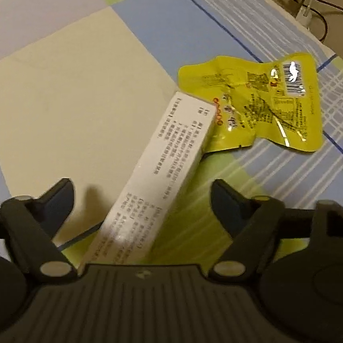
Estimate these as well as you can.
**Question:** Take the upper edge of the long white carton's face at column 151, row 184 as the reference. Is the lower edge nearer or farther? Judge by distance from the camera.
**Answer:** nearer

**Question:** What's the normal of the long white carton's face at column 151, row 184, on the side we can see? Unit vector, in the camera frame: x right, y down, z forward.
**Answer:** [0.02, -0.24, -0.97]

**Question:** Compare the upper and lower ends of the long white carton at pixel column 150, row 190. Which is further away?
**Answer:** upper

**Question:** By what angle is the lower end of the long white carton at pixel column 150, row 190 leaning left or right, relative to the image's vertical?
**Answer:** 29 deg left

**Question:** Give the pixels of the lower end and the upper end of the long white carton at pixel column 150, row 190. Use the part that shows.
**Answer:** column 99, row 280 and column 199, row 97

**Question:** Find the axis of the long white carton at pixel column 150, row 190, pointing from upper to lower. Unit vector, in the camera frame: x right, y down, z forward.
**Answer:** [-0.45, 0.86, -0.23]

